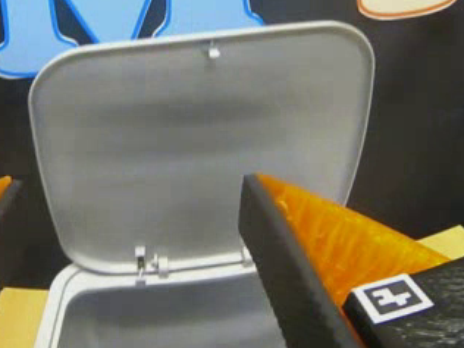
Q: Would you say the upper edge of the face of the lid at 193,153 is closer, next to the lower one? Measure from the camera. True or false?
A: true
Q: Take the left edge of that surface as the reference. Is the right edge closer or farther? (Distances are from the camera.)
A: farther
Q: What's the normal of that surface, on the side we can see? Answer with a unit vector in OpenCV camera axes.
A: [0.24, 0.59, -0.77]
